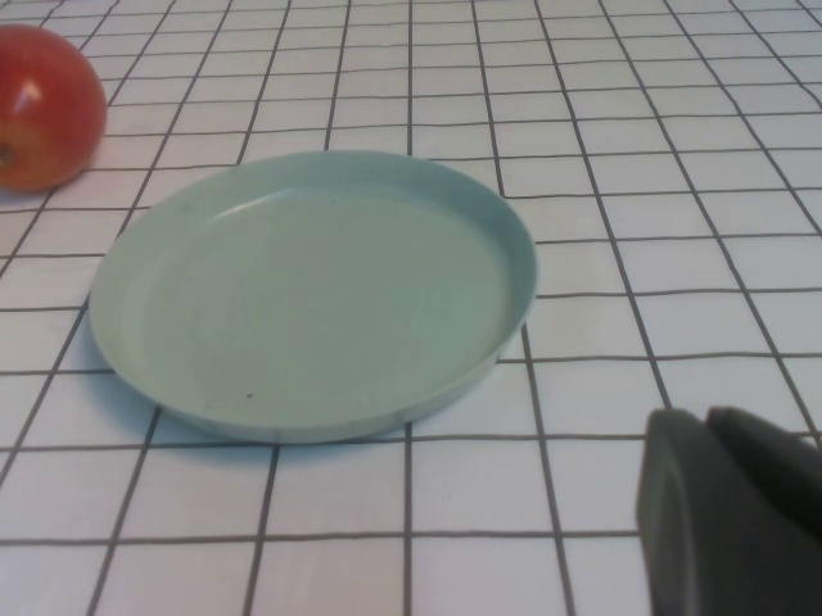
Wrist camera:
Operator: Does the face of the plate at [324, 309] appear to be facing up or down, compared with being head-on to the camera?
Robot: up
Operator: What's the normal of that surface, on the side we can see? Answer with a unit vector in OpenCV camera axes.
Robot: x=-0.04, y=-0.74, z=-0.67
